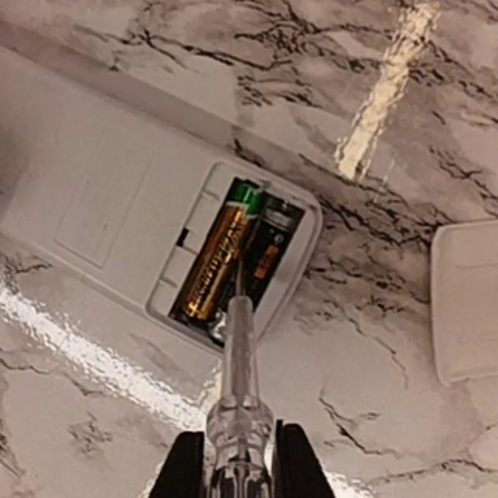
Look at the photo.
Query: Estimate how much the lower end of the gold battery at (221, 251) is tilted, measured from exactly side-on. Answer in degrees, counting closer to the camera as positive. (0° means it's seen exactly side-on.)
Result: -10
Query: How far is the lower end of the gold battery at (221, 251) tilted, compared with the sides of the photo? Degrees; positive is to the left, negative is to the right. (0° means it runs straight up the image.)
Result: 26
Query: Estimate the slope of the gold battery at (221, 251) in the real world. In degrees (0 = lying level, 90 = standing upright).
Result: 1°.
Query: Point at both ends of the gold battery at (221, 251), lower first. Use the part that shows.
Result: (188, 318) and (253, 184)
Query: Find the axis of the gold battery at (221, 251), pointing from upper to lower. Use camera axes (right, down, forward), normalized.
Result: [-0.43, 0.89, 0.15]
